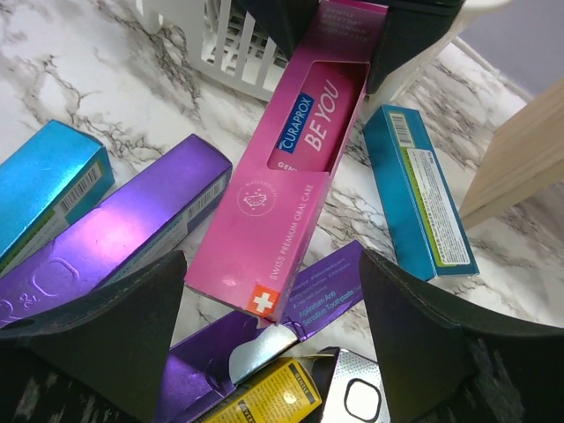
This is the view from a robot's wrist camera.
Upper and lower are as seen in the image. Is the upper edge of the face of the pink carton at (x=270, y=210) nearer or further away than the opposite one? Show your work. Normal (right, down, forward): [-0.06, -0.39, -0.92]
Result: further away
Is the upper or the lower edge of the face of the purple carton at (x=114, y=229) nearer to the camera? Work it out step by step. Normal (right, down, forward): [0.29, -0.42, -0.86]
Result: the lower edge
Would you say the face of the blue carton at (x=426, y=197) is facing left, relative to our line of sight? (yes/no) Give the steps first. Normal (right, down, forward): [0.26, -0.45, -0.85]
Result: no
